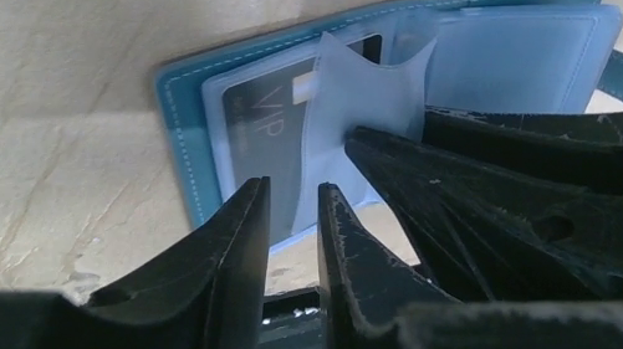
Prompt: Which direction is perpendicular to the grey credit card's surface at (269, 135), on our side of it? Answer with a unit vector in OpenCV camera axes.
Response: x=0.45, y=0.68, z=-0.58

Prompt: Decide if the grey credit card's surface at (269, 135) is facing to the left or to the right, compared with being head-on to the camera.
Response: to the right

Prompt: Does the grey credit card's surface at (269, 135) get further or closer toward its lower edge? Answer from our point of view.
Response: further

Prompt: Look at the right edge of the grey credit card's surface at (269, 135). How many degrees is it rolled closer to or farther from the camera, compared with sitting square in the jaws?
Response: 27° farther from the camera

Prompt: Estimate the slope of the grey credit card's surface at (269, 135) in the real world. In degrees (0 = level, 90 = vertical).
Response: 3°

